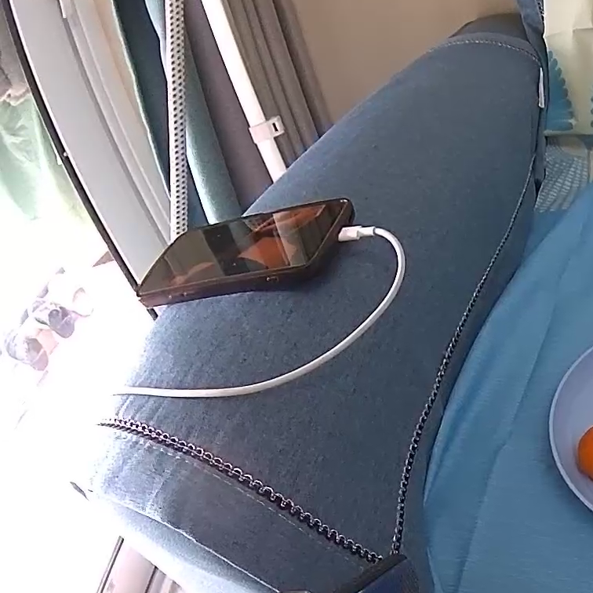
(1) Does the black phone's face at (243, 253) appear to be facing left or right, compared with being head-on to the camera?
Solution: Left.
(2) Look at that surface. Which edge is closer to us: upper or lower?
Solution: Lower.
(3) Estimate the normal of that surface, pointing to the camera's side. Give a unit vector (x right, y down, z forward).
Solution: [-0.40, -0.74, -0.54]
